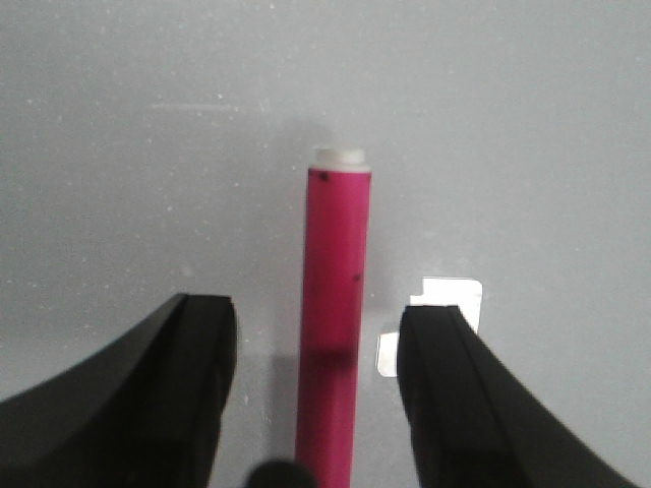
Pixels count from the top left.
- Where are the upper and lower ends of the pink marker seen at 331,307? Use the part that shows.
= 342,149 and 319,487
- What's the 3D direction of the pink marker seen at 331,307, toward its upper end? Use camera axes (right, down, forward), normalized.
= x=0.06, y=-0.98, z=-0.21
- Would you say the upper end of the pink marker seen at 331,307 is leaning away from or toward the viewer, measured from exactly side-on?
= Toward the viewer.
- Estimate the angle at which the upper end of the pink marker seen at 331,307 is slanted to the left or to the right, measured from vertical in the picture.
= 4° to the right.
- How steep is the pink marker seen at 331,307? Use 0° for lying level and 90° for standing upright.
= 1°.
